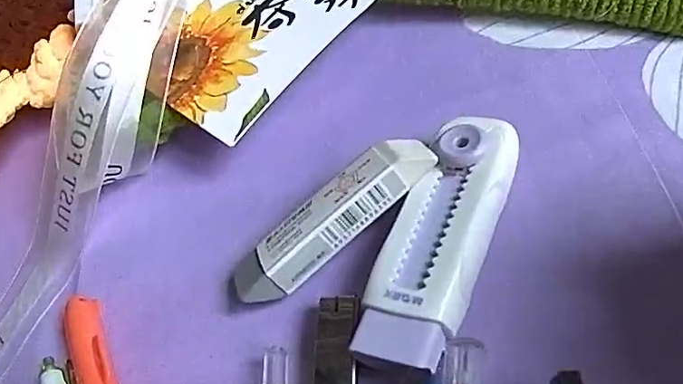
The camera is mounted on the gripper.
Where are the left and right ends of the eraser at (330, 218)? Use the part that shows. (239, 299) and (425, 141)
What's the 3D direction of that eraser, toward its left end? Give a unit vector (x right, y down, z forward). x=-0.77, y=0.64, z=0.04
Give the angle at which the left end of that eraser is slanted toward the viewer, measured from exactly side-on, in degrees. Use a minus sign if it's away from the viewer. -5
